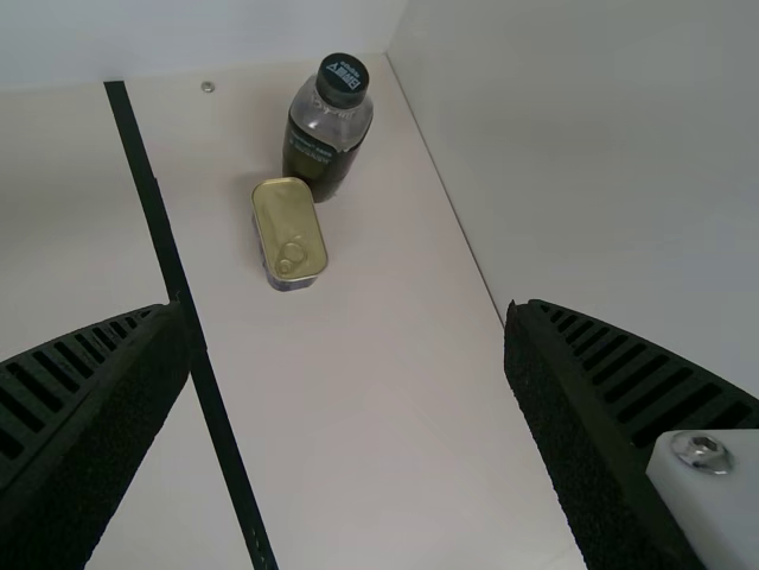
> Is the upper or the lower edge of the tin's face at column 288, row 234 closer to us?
The lower edge.
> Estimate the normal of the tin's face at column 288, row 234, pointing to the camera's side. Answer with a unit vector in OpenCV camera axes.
[0.26, -0.25, -0.93]
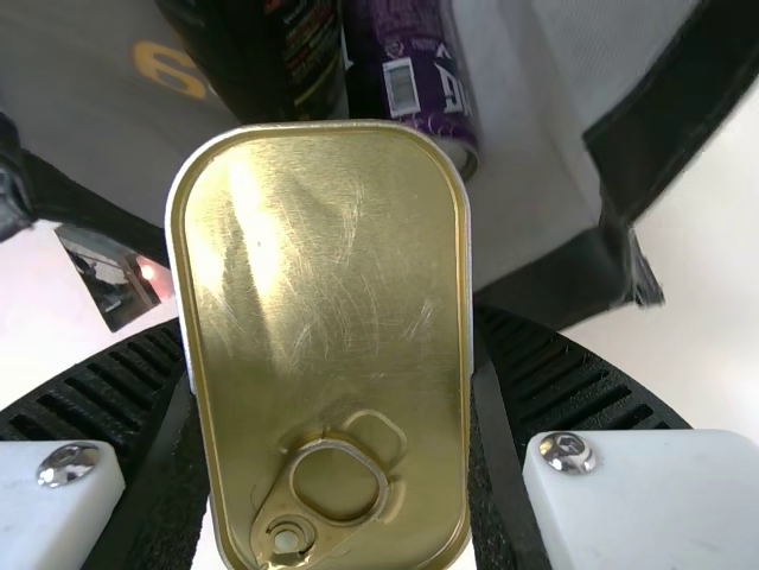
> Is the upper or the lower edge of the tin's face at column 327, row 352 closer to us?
The upper edge.
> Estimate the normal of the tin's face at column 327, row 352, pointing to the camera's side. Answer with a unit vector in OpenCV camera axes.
[0.09, 0.10, -0.99]
